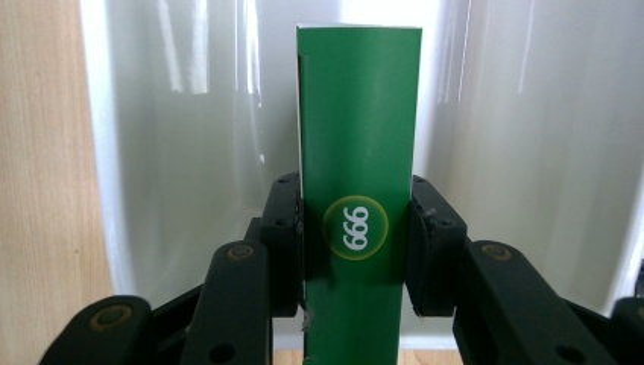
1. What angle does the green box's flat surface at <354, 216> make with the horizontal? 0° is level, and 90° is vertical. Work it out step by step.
Normal (right, down, forward): (0.02, 0.22, -0.98)
Up: (0.03, 0.21, -0.98)
Result: 1 degree
